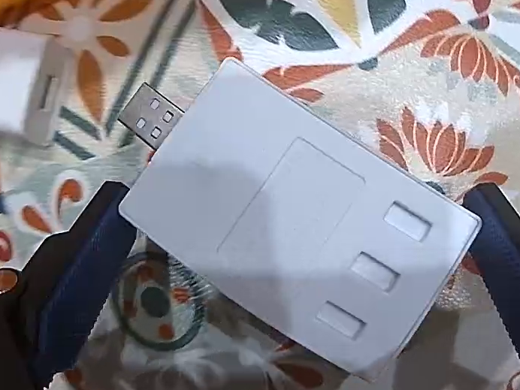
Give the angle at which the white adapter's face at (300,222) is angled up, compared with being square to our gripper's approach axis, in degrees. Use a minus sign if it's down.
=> 36
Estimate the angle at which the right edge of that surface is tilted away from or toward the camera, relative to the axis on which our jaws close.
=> Toward the camera by 2°
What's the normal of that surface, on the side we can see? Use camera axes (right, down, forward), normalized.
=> x=-0.11, y=-0.08, z=-0.99
